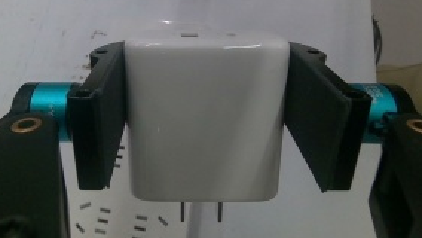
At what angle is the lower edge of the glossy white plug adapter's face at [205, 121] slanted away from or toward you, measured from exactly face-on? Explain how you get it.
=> Normal (right, down, forward): x=0.10, y=0.40, z=-0.91
Result: 24 degrees away
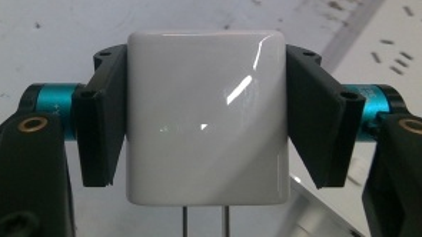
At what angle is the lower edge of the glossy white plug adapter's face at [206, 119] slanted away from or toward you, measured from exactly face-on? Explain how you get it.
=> Normal (right, down, forward): x=0.07, y=0.03, z=-1.00
Result: 2 degrees away
